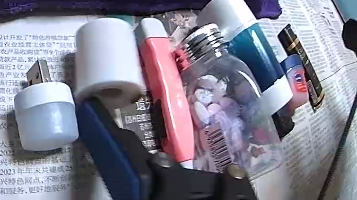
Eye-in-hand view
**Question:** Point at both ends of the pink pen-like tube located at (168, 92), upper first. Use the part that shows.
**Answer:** (144, 18) and (185, 167)

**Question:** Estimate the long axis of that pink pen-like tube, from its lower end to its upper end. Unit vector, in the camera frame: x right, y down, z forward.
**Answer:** [-0.31, -0.92, 0.23]

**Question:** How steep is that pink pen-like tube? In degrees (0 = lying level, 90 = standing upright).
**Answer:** 1°.

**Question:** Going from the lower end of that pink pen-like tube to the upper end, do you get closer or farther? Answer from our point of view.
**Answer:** Farther.

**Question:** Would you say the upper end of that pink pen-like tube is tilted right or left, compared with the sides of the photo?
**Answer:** Left.

